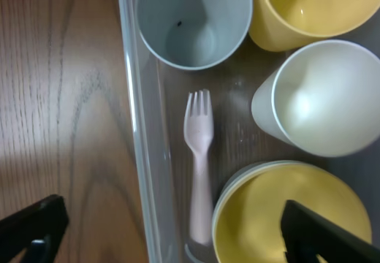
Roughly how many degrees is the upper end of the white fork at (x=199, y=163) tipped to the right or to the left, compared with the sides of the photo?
2° to the left.
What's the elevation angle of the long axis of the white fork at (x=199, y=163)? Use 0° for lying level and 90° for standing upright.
1°.
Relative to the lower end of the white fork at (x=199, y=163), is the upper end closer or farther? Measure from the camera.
Closer.
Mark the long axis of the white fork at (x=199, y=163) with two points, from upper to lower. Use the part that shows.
(x=196, y=89) and (x=203, y=244)
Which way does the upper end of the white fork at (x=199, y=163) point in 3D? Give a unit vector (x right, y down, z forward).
x=-0.05, y=-1.00, z=-0.08
